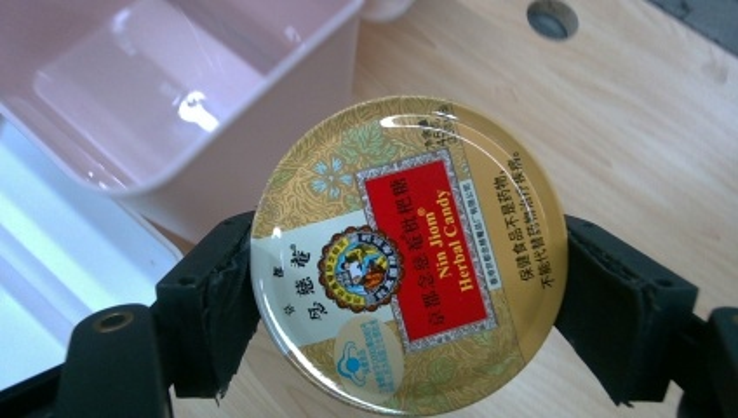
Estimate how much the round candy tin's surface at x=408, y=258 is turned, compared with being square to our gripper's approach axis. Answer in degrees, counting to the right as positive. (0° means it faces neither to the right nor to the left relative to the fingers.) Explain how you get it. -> Normal (right, down, forward): (0.04, -0.07, -1.00)
Fingers: (-0.01, -0.31, 0.95)
Result: 2
